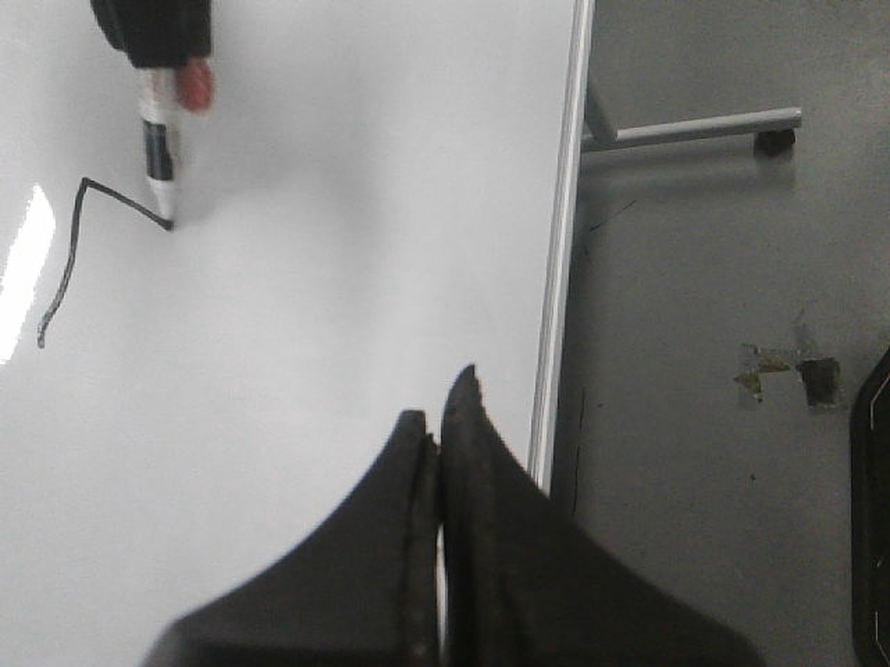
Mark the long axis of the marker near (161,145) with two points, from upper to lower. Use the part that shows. (156,67) and (166,220)
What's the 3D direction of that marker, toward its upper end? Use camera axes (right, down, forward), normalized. x=0.25, y=-0.63, z=-0.74
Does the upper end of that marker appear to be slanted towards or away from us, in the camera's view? Towards us.
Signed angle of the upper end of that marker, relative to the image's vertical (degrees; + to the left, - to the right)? 3
